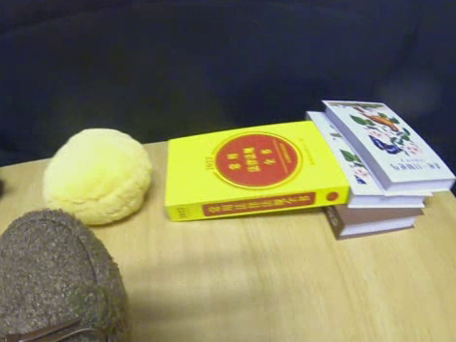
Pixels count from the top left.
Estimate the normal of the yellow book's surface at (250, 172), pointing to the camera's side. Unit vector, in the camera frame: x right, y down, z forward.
[-0.11, -0.72, -0.68]
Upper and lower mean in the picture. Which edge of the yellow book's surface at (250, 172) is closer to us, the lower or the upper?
lower
